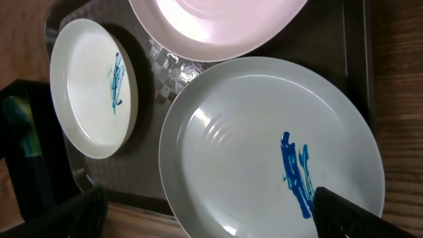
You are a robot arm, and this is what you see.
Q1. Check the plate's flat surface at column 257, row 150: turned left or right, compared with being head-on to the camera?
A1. Left.

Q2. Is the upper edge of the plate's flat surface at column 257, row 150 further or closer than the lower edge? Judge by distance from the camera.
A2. Closer.

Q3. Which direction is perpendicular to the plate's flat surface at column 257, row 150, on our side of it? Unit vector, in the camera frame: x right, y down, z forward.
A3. x=-0.48, y=0.15, z=-0.87

